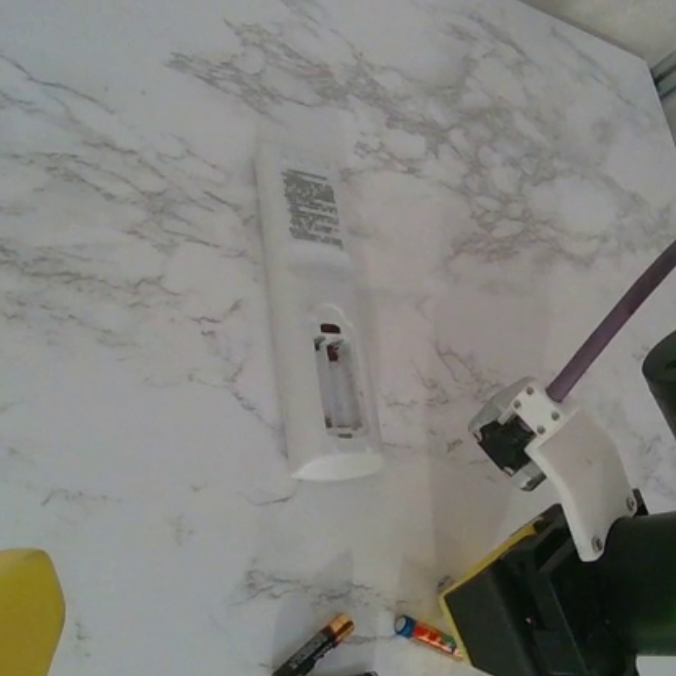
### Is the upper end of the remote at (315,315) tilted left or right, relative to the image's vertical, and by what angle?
9° left

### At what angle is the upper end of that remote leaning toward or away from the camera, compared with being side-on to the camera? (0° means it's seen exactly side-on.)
24° away

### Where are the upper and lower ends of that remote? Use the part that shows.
(288,138) and (341,481)

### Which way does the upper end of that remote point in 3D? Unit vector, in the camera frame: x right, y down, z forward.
x=-0.15, y=-0.93, z=0.35

